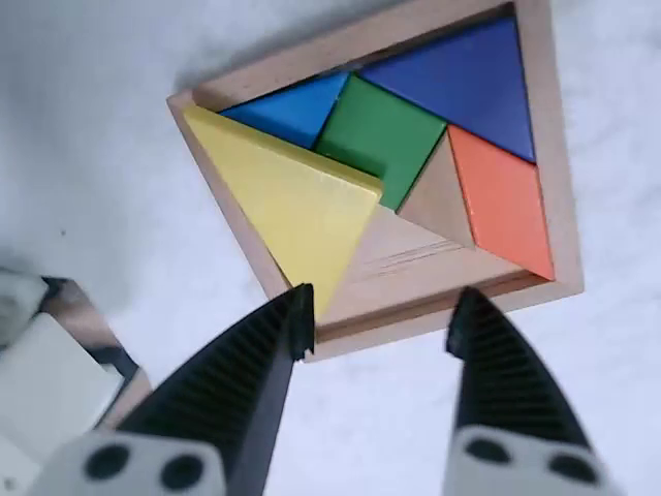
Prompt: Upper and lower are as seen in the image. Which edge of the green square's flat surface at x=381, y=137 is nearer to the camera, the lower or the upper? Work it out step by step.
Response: Normal (right, down, forward): (-0.11, 0.48, -0.87)
Result: upper

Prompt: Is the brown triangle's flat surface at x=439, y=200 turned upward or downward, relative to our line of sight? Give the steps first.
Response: Normal (right, down, forward): (-0.11, 0.46, -0.88)
Result: down

